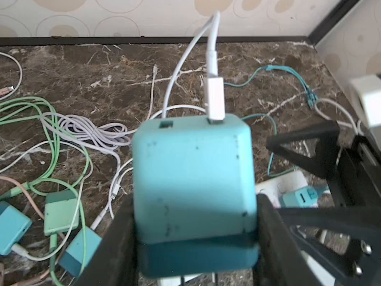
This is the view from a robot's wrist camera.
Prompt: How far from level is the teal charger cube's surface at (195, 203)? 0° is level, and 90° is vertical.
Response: 36 deg.

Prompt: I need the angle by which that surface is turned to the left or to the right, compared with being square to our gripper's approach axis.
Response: Right by 3 deg.

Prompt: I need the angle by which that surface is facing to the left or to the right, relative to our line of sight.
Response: Right by 4 deg.

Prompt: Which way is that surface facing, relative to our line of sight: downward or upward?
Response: Down.

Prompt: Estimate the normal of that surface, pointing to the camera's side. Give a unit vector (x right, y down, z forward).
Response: (0.04, 0.20, -0.98)

